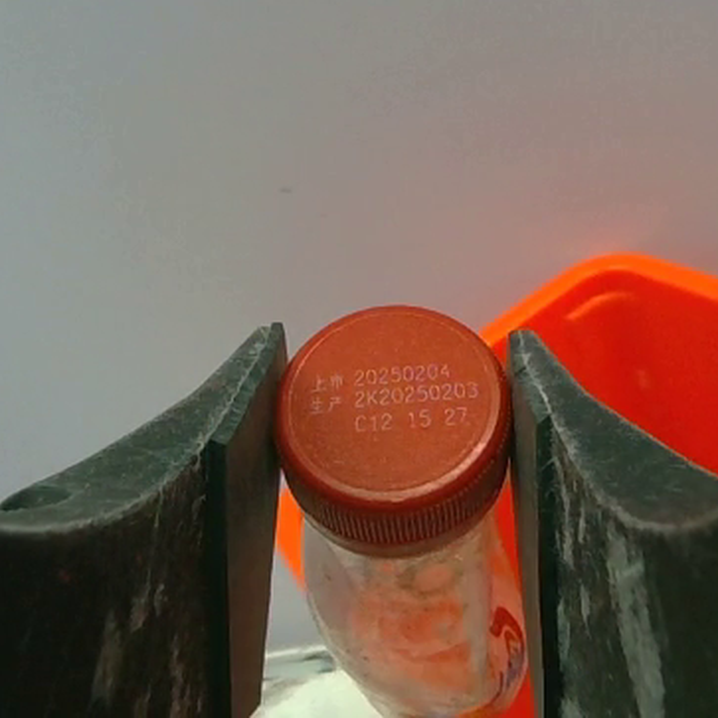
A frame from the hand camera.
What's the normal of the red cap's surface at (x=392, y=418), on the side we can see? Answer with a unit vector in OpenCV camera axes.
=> [-0.12, -0.55, -0.83]
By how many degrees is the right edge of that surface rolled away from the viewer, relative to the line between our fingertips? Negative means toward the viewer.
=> -1
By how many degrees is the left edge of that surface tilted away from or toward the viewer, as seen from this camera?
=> Away from the viewer by 5°.
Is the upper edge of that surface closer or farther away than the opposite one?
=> Farther away.
